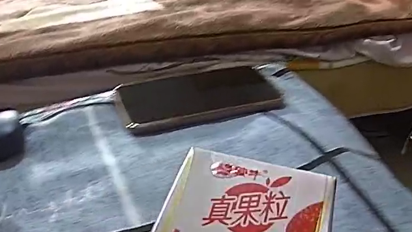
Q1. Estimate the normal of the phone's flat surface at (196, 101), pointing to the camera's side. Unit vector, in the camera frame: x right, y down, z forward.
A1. (0.05, -0.82, -0.57)

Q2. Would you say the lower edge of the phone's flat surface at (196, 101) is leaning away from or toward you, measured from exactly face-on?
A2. Toward me.

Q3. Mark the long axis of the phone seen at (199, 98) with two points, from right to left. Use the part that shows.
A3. (281, 85) and (117, 113)

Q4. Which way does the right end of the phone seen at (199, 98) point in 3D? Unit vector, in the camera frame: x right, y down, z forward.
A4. (0.93, -0.17, 0.32)

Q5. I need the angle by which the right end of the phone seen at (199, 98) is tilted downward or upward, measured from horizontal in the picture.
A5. 9° upward.

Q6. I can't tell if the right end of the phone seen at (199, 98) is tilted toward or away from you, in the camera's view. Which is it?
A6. Away from me.

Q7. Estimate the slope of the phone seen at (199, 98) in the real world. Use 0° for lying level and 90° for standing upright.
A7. 1°.

